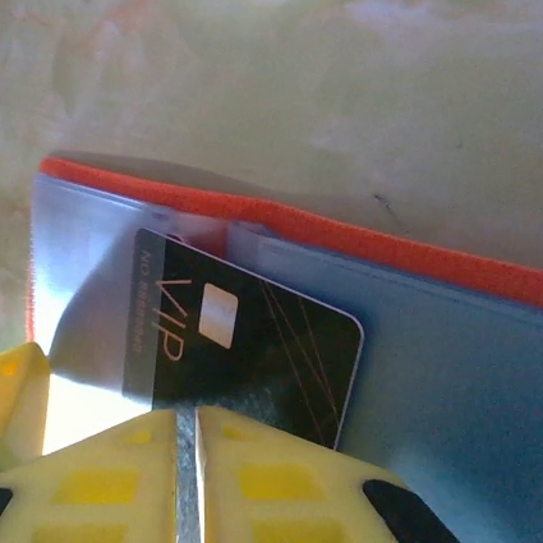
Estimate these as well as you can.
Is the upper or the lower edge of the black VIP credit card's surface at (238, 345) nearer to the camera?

Upper.

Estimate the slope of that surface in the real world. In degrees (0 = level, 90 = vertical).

1 deg.

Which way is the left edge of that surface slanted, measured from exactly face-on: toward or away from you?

Away.

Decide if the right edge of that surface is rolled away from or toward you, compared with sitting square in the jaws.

Toward.

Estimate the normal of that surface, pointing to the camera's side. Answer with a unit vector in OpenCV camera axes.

x=-0.51, y=0.20, z=-0.84

